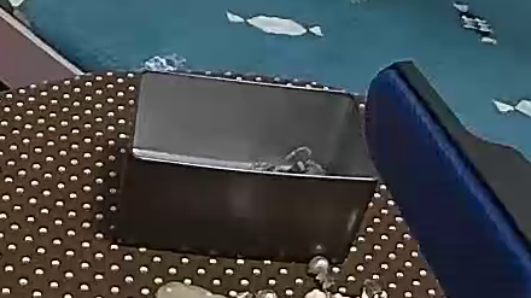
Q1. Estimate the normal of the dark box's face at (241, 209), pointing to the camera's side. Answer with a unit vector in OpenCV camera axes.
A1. [0.09, 0.59, -0.80]

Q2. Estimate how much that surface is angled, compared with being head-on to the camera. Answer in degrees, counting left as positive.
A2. -4

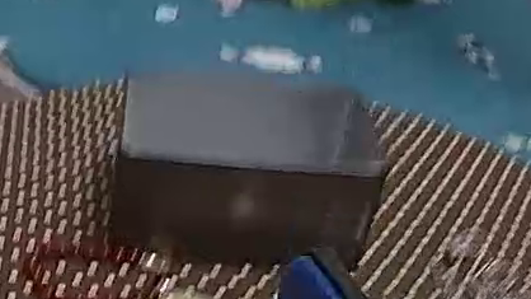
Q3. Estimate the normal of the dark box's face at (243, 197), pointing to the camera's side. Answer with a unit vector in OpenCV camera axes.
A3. [0.11, 0.52, -0.85]

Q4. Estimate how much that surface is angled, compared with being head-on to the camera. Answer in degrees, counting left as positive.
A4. -5

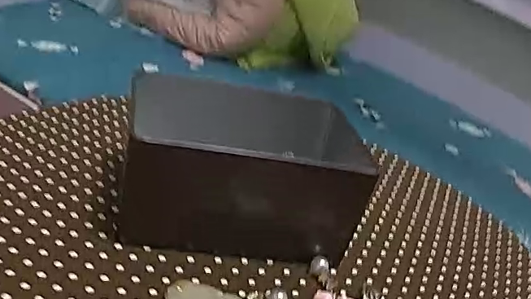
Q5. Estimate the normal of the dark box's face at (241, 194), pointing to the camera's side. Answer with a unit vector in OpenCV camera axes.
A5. [0.19, 0.49, -0.85]

